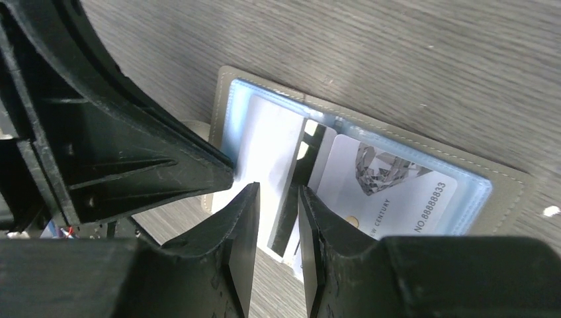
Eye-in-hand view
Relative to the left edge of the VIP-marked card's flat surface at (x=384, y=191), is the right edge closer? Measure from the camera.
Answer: Yes
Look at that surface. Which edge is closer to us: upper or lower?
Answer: The upper edge
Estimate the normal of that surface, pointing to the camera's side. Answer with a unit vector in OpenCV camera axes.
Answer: x=-0.51, y=0.21, z=-0.83
